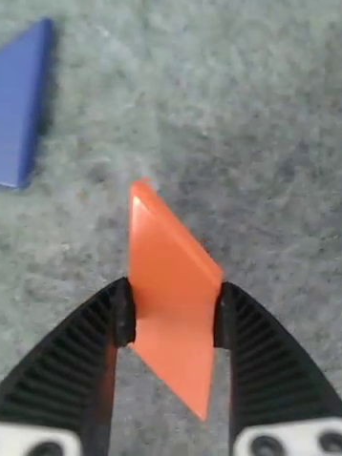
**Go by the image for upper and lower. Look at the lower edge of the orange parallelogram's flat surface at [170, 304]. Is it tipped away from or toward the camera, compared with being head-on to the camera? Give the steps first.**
Normal (right, down, forward): x=-0.25, y=0.49, z=-0.84
Result: away

